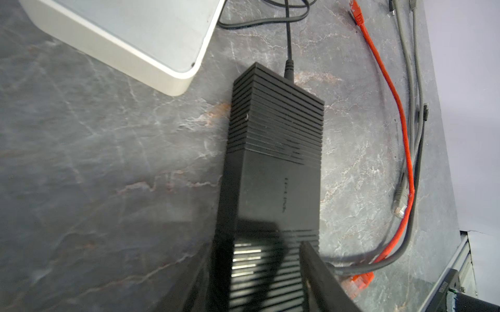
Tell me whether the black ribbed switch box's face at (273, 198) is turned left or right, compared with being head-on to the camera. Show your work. Normal (right, down, forward): [0.52, -0.10, -0.85]
Result: Right.
